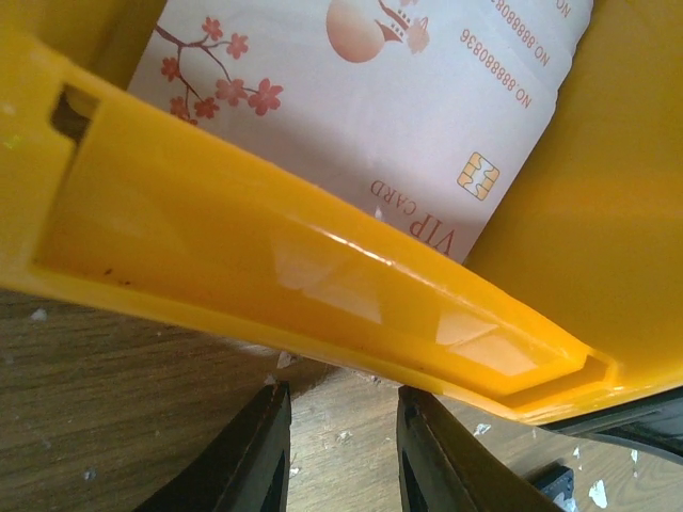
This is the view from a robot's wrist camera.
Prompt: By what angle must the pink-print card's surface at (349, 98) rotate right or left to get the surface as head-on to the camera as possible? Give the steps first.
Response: Normal (right, down, forward): (0.39, 0.28, -0.88)
Result: Turn it left by 24°.

